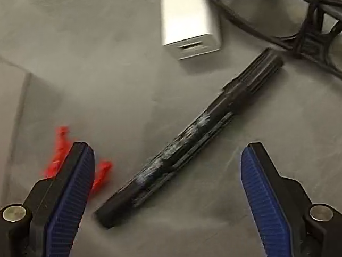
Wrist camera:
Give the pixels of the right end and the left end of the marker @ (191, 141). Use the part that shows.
(277, 53) and (100, 224)
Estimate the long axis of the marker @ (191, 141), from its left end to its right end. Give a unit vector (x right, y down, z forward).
(0.70, -0.69, -0.17)
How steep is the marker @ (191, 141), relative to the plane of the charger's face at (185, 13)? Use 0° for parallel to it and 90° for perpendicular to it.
3°
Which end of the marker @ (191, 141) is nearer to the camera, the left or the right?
the right end
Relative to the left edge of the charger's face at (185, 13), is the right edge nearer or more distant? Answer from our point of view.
nearer
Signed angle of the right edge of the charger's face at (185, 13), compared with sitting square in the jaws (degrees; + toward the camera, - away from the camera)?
29
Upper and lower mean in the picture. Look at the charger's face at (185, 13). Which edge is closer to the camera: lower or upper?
the lower edge
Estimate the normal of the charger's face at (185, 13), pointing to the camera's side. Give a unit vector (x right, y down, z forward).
(-0.47, -0.20, -0.86)
